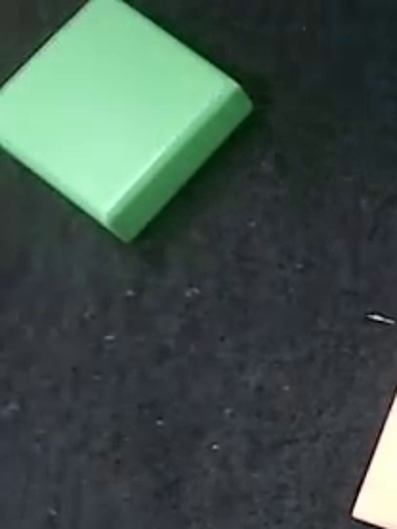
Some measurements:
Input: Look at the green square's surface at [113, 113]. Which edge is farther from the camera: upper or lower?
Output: upper
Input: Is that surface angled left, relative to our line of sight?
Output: yes
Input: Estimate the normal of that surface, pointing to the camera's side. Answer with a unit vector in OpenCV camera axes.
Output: (-0.40, -0.37, -0.84)
